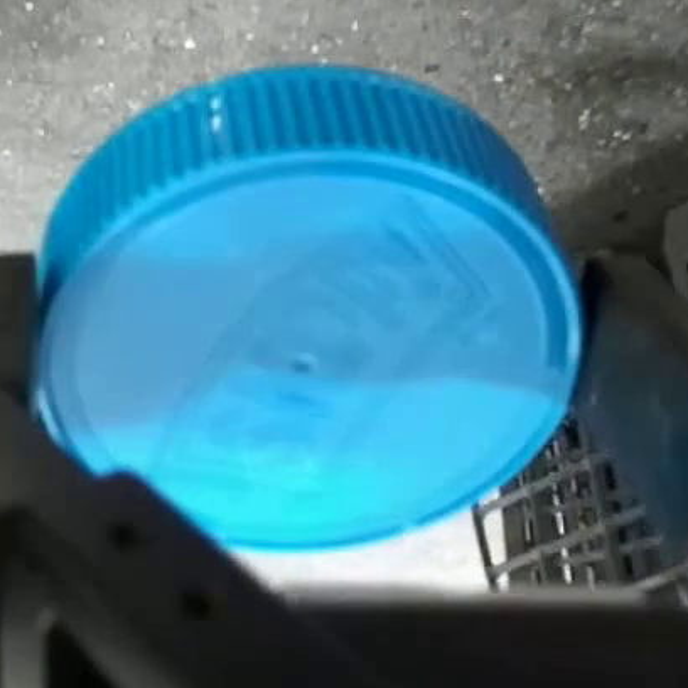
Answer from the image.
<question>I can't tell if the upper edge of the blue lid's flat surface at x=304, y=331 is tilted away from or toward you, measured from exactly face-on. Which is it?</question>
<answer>Toward.</answer>
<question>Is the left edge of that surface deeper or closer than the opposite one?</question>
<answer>Closer.</answer>
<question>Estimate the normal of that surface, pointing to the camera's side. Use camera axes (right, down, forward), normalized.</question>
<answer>(0.16, 0.59, -0.79)</answer>
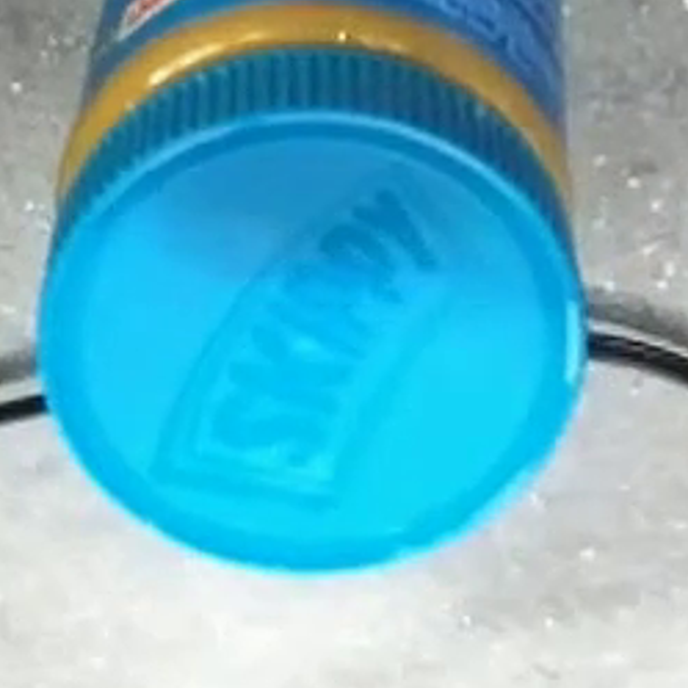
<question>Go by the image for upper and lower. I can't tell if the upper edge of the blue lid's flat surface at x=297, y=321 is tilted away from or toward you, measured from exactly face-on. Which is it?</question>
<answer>Toward.</answer>
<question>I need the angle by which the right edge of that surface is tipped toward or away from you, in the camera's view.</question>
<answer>7 degrees toward.</answer>
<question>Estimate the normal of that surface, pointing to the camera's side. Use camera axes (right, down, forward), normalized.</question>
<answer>(-0.09, 0.44, -0.90)</answer>
